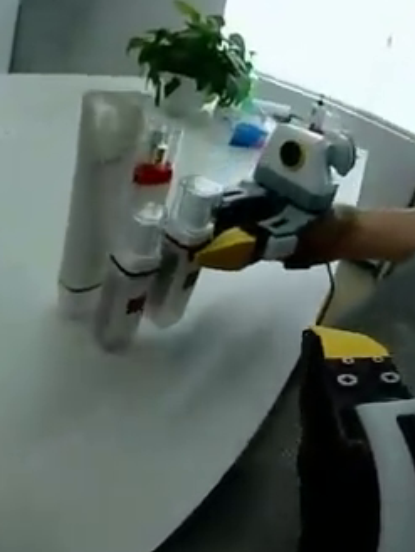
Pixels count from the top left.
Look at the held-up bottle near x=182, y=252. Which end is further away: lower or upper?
lower
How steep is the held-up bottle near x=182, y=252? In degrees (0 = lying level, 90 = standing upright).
85 degrees
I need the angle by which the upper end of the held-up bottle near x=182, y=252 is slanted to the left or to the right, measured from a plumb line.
5 degrees left
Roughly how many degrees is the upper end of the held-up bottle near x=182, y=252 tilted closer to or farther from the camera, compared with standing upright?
0 degrees
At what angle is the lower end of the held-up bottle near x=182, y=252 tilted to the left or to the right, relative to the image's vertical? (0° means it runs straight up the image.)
15 degrees left
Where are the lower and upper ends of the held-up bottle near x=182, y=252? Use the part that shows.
x=160, y=326 and x=201, y=177
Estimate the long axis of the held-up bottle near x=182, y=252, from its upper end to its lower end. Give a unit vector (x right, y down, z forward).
(-0.25, 0.79, 0.56)
